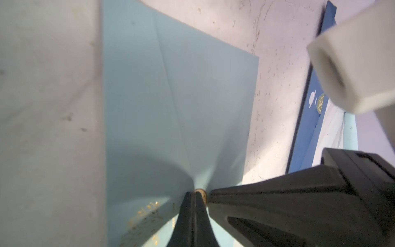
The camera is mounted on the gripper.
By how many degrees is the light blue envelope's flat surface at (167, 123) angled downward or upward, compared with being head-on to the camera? 12 deg down.
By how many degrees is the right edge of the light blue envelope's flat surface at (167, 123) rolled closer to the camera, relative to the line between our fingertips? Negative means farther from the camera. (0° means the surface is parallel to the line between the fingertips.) -34
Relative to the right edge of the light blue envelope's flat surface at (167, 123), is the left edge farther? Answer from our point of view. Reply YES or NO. NO
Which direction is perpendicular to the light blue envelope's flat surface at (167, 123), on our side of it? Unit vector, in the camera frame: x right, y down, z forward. x=0.58, y=0.19, z=-0.80
